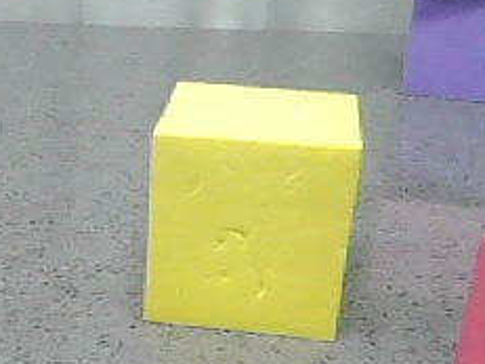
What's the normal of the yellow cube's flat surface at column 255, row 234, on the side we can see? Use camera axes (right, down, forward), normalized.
[-0.08, 0.32, -0.94]
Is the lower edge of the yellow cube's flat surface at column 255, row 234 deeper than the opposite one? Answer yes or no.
yes
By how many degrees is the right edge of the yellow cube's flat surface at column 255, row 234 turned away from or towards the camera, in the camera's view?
towards by 4°
